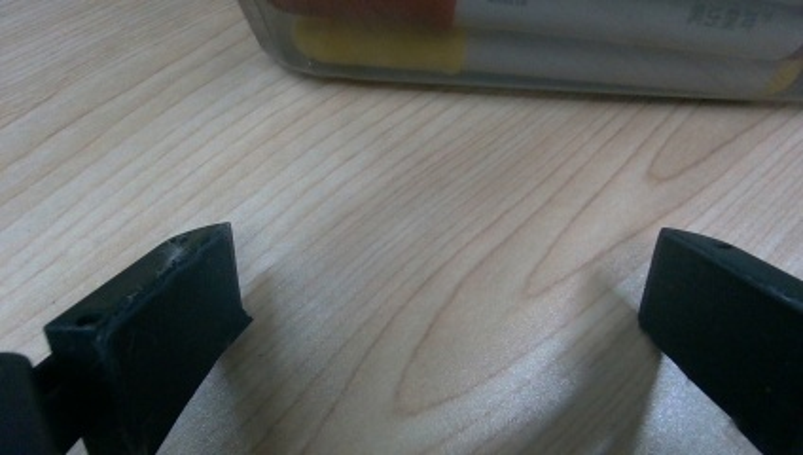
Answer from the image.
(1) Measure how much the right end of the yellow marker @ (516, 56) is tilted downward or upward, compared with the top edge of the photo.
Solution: 5° down
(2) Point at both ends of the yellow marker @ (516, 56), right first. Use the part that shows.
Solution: (797, 79) and (294, 38)
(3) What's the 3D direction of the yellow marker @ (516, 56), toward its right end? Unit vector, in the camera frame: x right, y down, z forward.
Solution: x=1.00, y=0.08, z=0.01
